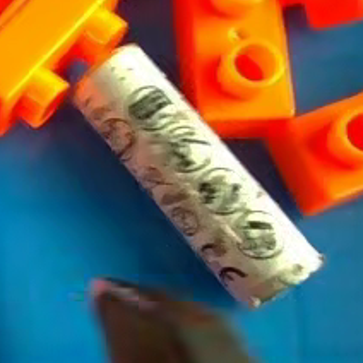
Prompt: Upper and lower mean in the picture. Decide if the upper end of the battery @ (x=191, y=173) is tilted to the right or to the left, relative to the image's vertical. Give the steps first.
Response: Ends: upper (x=101, y=60); lower (x=284, y=292)
Result: To the left.

